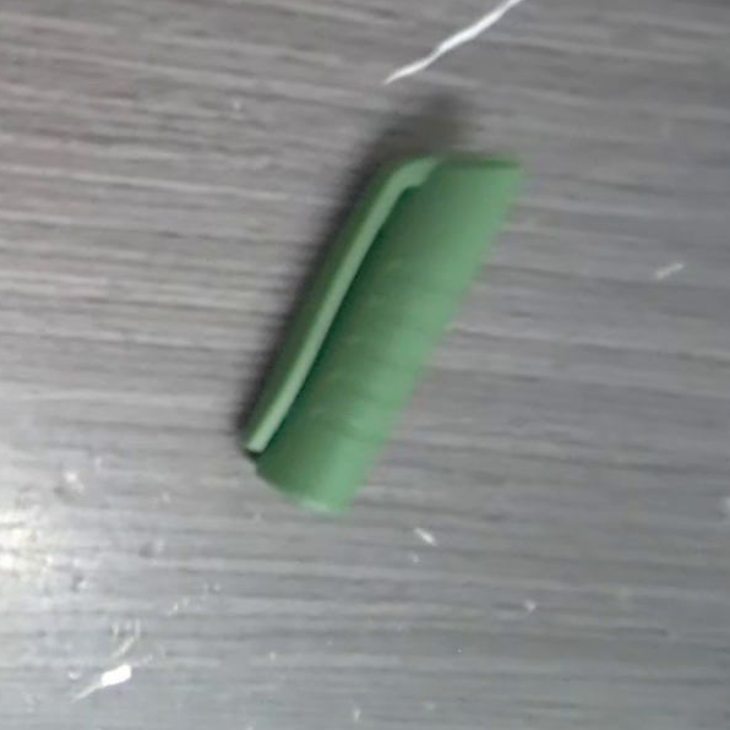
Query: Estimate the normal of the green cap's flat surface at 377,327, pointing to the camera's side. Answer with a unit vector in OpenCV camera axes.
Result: x=0.21, y=0.19, z=-0.96
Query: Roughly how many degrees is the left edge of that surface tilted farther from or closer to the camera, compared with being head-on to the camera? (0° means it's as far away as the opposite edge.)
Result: Closer by 13°.
